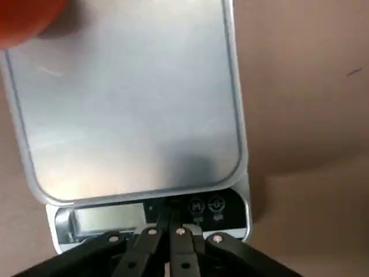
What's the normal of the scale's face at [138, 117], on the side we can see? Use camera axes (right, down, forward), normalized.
x=-0.04, y=0.10, z=-0.99
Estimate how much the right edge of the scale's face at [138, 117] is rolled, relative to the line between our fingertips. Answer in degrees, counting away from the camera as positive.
-1
